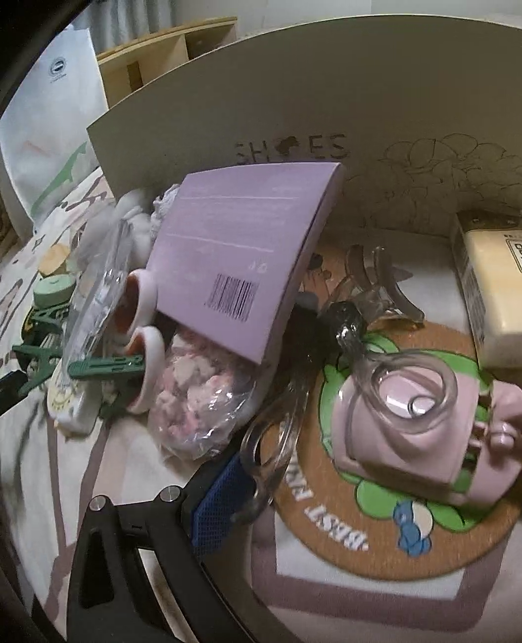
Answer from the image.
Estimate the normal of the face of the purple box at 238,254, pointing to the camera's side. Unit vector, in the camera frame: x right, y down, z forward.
(-0.64, -0.18, -0.75)
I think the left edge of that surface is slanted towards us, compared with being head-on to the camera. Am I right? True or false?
false
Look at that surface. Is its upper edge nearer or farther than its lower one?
farther
